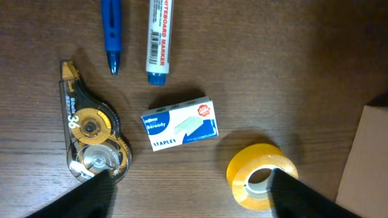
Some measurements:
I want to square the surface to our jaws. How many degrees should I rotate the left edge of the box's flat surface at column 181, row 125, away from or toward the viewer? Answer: turn it 4° away from the viewer
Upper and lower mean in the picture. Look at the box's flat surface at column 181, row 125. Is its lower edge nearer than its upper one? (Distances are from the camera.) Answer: no
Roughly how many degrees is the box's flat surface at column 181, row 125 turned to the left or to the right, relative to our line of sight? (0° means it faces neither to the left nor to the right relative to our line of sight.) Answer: 1° right
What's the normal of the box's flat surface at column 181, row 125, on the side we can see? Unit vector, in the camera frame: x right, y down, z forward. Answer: [0.07, 0.34, -0.94]
